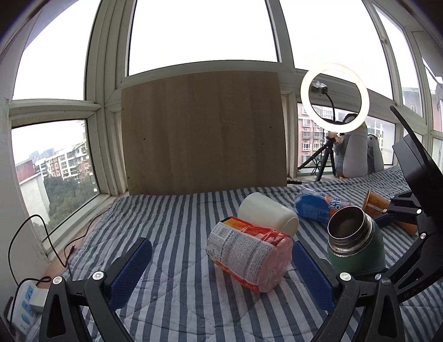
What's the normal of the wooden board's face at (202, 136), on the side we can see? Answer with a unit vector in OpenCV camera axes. x=0.04, y=0.14, z=-0.99
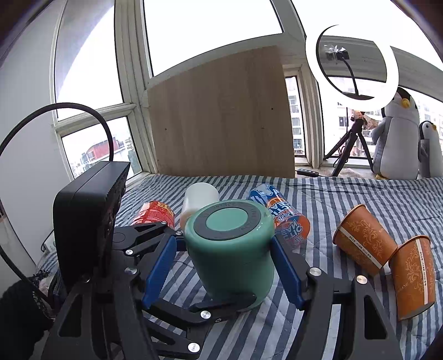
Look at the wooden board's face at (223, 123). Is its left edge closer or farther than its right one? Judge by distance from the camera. Farther.
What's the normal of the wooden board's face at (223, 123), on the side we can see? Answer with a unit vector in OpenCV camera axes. x=-0.46, y=0.29, z=-0.84
